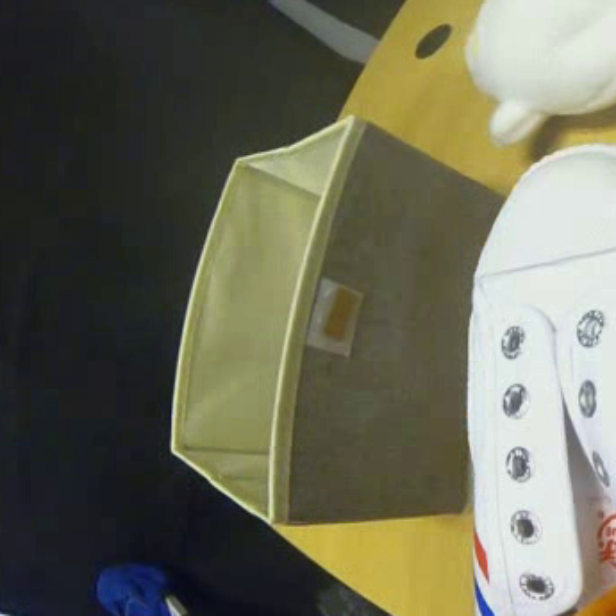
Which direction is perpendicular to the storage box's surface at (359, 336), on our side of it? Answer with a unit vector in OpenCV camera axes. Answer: (0.52, 0.02, -0.85)
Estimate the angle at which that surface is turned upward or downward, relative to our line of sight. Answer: 4 degrees down
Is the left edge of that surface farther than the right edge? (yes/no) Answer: no
